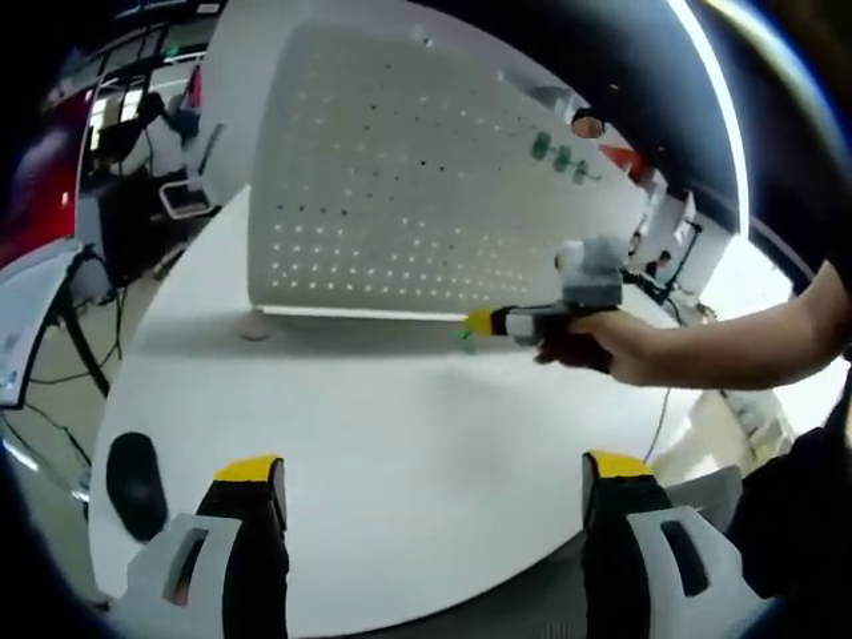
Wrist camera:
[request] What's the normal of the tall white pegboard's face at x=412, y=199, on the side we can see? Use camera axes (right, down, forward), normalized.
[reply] (0.33, 0.63, -0.71)
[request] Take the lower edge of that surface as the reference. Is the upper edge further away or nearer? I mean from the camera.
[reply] Nearer.
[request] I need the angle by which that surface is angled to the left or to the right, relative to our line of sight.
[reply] 17° right.
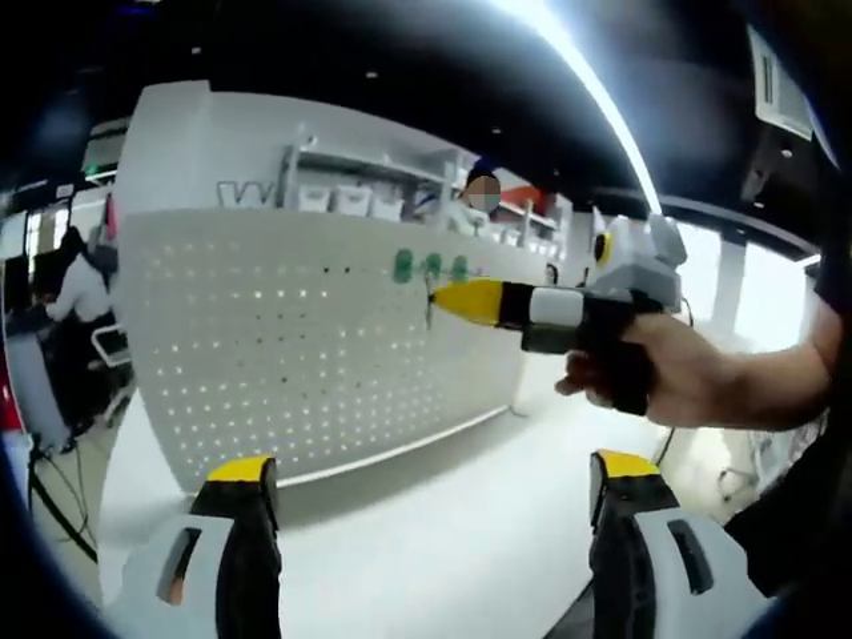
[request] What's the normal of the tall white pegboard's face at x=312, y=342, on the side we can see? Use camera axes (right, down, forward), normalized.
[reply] (0.60, 0.28, -0.75)
